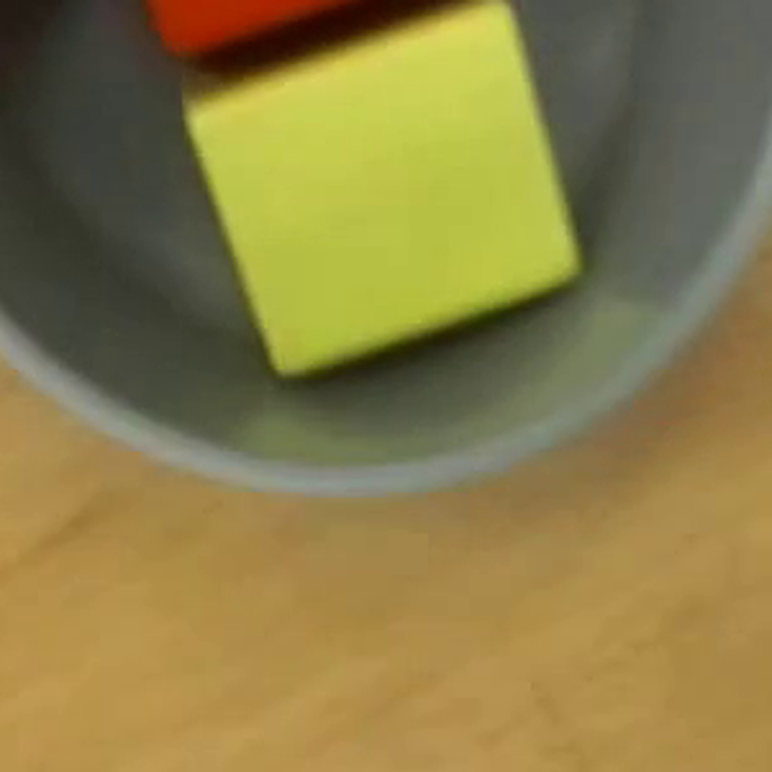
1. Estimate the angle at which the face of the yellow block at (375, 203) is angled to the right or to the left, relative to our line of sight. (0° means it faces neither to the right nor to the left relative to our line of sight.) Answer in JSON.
{"direction": "right", "degrees": 2}
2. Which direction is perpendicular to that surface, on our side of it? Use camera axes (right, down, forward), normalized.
(0.04, 0.22, -0.97)
